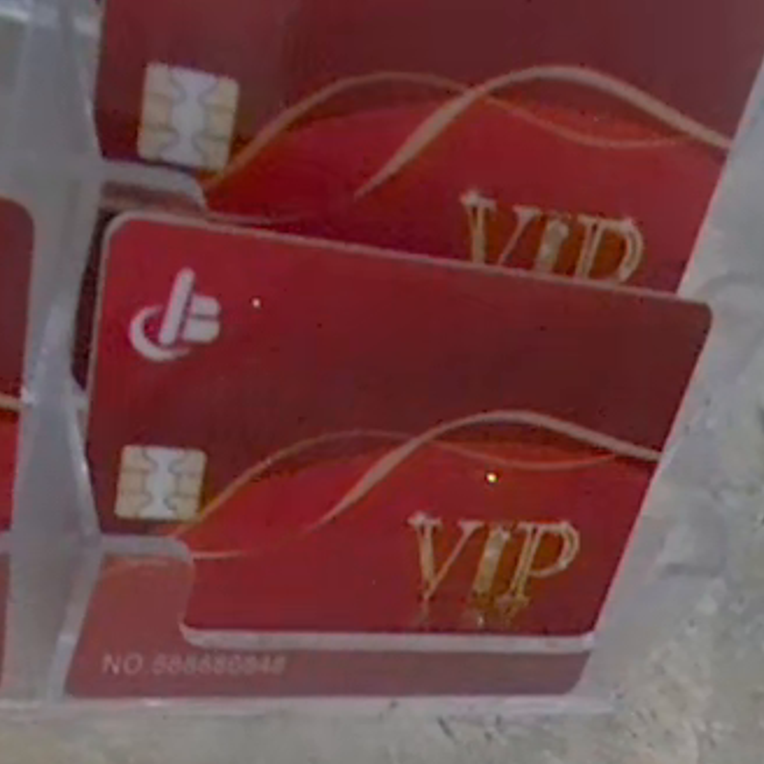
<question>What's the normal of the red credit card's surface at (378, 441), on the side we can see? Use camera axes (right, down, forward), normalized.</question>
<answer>x=0.41, y=0.48, z=-0.78</answer>
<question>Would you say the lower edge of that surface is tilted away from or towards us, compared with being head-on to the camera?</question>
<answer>away from us</answer>
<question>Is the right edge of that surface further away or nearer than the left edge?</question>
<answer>further away</answer>
